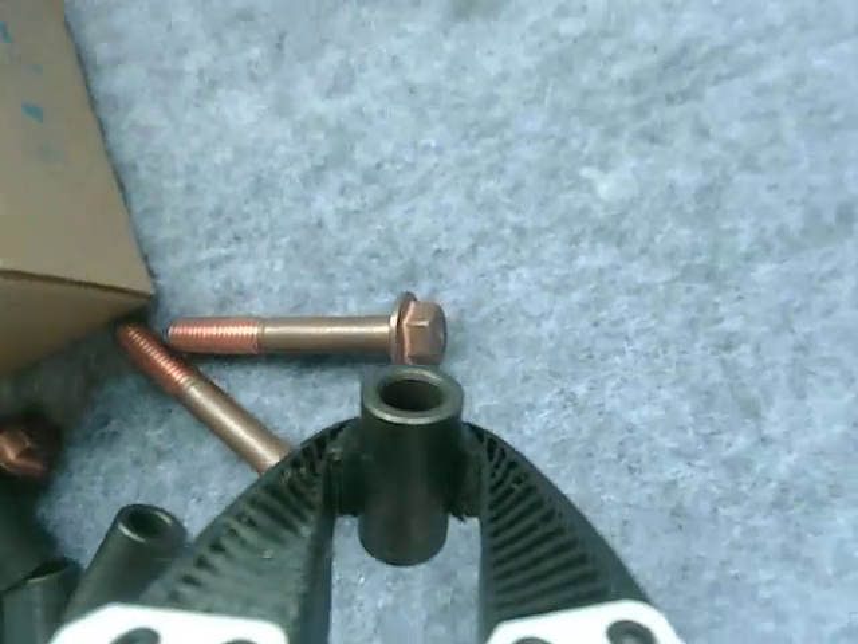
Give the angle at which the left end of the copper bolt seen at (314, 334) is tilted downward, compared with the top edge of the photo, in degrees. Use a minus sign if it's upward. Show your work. Ends: left (168, 339); right (445, 330)
Result: 2
